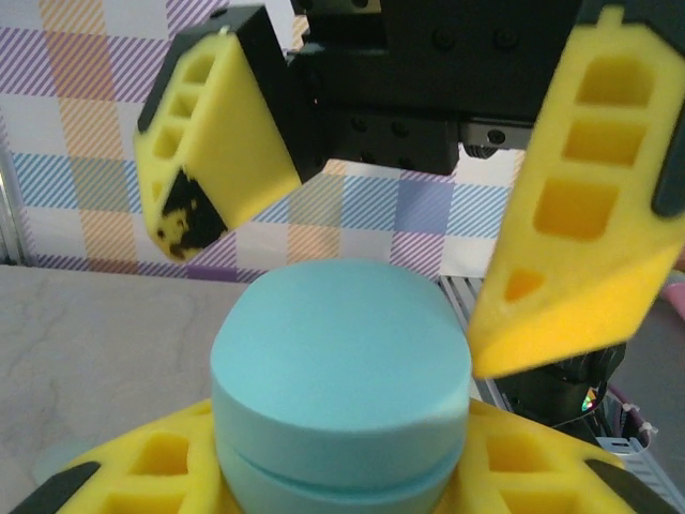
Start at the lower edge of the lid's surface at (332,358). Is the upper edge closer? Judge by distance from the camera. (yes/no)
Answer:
No
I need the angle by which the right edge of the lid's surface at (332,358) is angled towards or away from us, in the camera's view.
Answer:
Away by 1°
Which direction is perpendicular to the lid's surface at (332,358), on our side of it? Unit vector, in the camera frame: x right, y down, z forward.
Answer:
(0.02, -0.90, -0.44)
